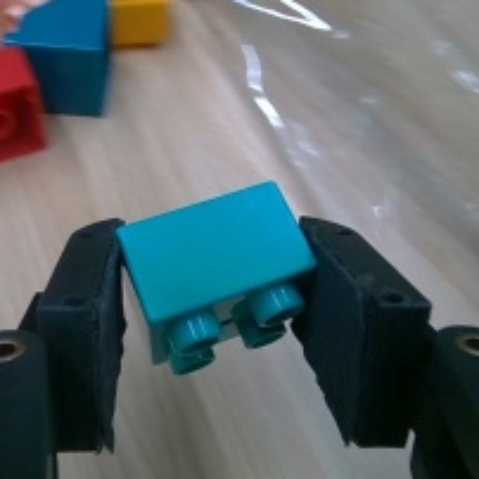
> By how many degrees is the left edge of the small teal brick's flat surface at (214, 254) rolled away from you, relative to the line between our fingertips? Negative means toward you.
-1
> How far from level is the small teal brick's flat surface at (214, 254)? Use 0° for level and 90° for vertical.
4 deg
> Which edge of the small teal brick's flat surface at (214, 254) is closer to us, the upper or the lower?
Lower
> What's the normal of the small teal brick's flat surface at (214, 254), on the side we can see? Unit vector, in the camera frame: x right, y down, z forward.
(0.14, -0.45, -0.88)
